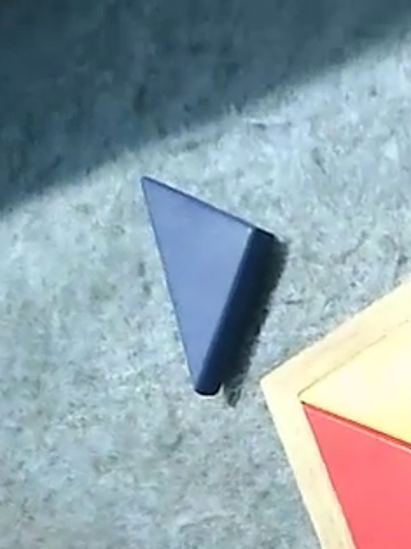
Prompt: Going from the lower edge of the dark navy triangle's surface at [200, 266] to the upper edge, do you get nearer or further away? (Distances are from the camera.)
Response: further away

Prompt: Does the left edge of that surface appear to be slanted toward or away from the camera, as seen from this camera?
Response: away

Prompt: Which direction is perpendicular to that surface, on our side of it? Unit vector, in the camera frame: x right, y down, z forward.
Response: (-0.72, -0.17, -0.68)

